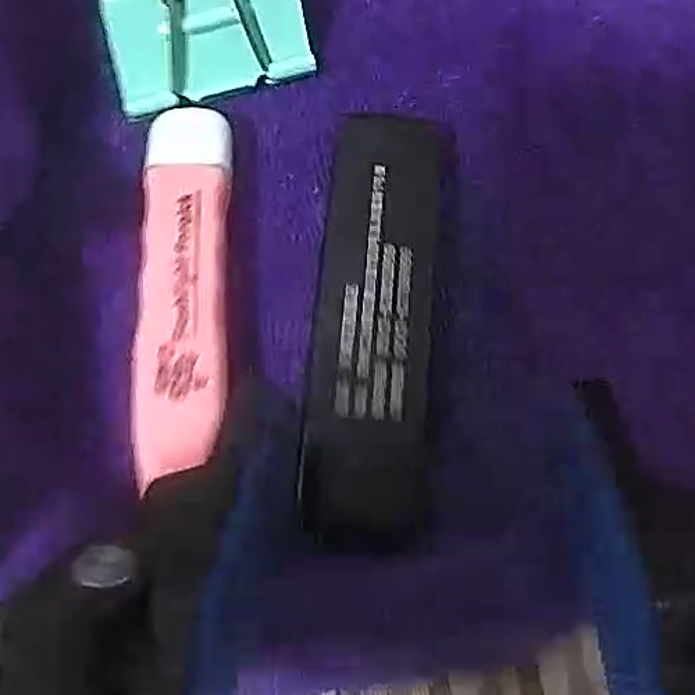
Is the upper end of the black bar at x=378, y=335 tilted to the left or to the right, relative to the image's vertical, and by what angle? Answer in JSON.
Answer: {"direction": "right", "degrees": 5}
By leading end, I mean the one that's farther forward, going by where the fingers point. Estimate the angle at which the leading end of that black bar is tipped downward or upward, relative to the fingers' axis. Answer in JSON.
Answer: {"direction": "up", "degrees": 45}
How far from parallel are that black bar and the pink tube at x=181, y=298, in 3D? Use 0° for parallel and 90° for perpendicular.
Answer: 10°
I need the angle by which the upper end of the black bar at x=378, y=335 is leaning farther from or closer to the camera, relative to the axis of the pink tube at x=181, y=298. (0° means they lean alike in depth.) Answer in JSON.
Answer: {"direction": "none", "degrees": 0}
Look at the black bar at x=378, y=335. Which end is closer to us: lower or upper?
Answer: The lower end
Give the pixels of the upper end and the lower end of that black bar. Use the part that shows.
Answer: x=399, y=115 and x=359, y=554
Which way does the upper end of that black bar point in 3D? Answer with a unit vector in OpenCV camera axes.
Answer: [0.10, -0.94, 0.32]
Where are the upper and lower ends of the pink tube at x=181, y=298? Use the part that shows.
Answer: x=186, y=107 and x=185, y=490
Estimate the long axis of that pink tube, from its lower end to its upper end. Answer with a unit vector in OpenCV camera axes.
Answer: [-0.08, -0.94, 0.32]
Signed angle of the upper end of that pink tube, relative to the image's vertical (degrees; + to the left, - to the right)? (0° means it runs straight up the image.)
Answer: 0
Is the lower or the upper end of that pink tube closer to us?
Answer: The lower end
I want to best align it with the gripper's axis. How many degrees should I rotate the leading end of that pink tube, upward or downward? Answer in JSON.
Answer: {"turn": "down", "degrees": 45}
